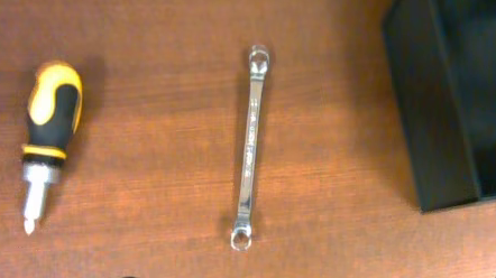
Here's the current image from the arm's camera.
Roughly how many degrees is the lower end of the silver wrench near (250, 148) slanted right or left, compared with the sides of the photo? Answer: Left by 5 degrees
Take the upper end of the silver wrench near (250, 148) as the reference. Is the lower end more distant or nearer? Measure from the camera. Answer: Nearer
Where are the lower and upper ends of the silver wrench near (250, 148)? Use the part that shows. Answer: (240, 250) and (260, 45)
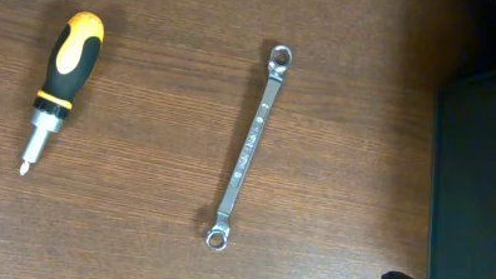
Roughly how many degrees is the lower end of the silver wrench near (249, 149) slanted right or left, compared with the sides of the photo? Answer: Left by 21 degrees
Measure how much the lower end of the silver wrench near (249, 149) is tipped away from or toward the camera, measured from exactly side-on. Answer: Toward by 7 degrees
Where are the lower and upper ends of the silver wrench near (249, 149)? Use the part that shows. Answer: (211, 248) and (288, 46)
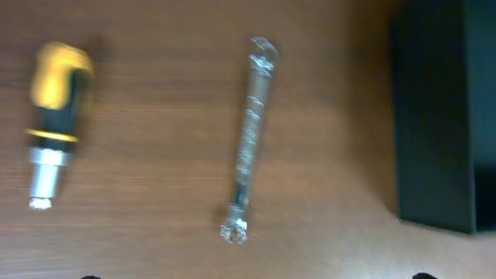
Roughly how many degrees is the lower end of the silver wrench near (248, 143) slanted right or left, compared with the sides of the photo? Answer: Left by 9 degrees
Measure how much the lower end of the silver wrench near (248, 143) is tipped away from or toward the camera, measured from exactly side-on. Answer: Toward by 7 degrees
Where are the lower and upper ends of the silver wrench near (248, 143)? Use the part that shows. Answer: (233, 243) and (265, 38)
